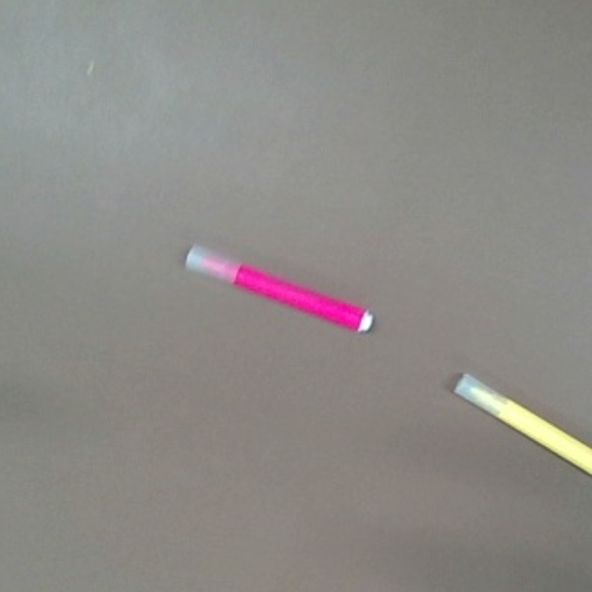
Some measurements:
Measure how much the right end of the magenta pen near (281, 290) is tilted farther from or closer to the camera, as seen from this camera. Closer by 7 degrees
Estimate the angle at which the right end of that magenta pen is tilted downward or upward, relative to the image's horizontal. Down by 21 degrees
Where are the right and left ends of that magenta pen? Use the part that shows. (371, 325) and (187, 255)
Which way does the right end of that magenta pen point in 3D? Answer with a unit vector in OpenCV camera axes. (0.93, 0.35, -0.09)
